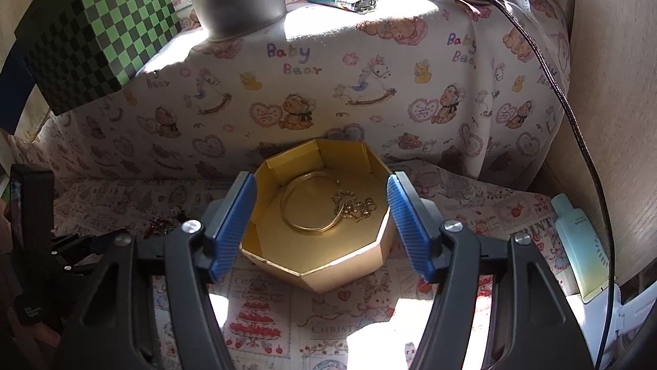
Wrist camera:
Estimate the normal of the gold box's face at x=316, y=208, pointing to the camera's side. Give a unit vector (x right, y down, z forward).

x=-0.23, y=-0.59, z=-0.77

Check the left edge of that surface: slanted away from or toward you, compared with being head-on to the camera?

Away

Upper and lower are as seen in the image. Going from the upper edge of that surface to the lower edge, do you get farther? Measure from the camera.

No

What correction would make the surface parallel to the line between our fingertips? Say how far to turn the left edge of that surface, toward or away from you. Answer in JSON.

{"turn": "toward", "degrees": 14}

